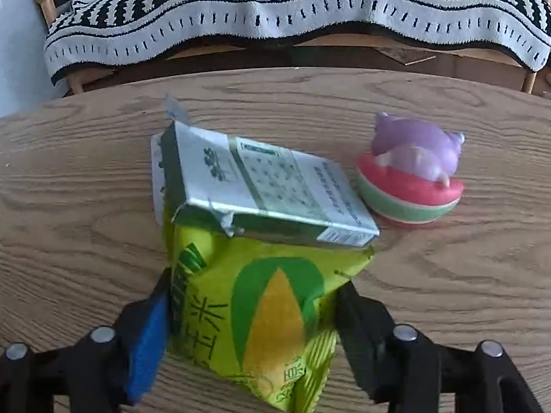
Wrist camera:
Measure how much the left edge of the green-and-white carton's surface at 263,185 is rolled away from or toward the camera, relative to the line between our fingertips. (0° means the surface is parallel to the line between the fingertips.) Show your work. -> Normal (right, down, forward): [0.38, -0.71, -0.59]
Line between the fingertips: [1.00, 0.00, 0.07]
Result: toward by 20°
